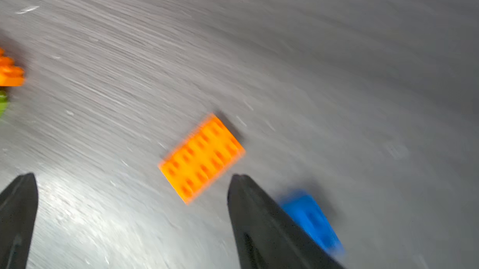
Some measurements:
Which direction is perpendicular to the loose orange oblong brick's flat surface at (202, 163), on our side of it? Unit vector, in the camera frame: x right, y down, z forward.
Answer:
[0.13, 0.12, -0.98]
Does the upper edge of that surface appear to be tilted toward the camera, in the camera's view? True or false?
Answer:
true
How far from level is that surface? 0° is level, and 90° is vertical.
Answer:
1 degree
